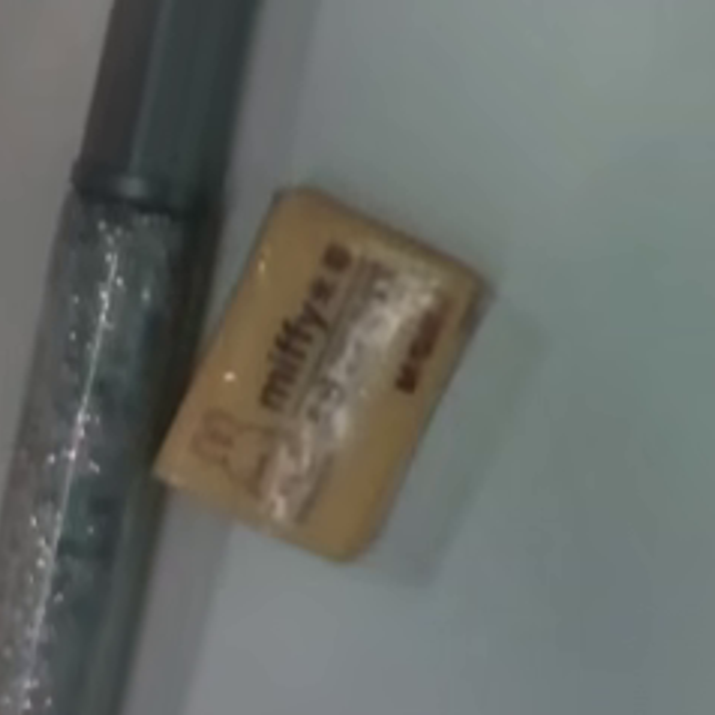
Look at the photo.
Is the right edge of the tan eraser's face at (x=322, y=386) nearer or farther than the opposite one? nearer
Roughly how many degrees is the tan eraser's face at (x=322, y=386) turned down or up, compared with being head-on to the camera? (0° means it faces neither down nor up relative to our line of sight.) 6° down
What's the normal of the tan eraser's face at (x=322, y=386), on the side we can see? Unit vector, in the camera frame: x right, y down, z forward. (-0.19, 0.09, -0.98)
